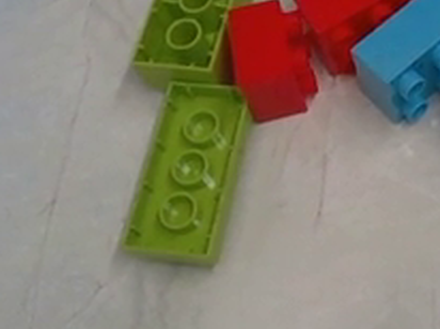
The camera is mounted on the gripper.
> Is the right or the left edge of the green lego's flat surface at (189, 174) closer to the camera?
the right edge
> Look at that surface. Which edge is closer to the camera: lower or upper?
the lower edge
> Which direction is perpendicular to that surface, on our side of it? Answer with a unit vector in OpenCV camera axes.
[-0.25, -0.37, -0.89]
